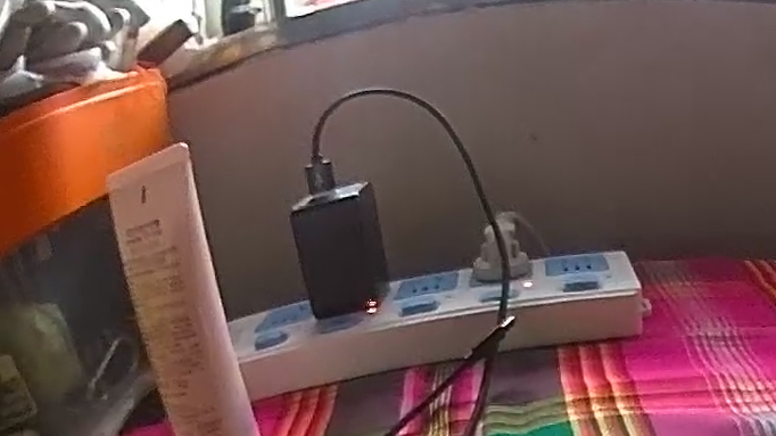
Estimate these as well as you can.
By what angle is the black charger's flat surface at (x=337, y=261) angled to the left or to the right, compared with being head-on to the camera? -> left by 5°
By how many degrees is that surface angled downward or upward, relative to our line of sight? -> down by 15°
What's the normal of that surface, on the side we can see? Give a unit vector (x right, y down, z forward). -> [-0.03, 0.19, -0.98]
